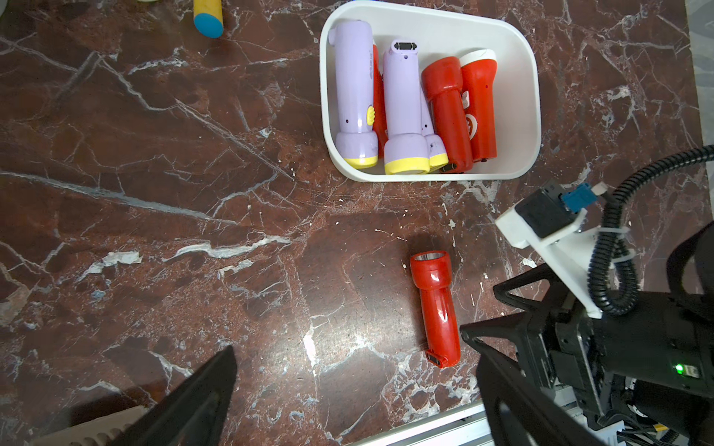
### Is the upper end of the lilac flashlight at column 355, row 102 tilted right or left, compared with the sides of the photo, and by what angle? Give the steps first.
Ends: upper column 350, row 20; lower column 359, row 168
Result: 4 degrees left.

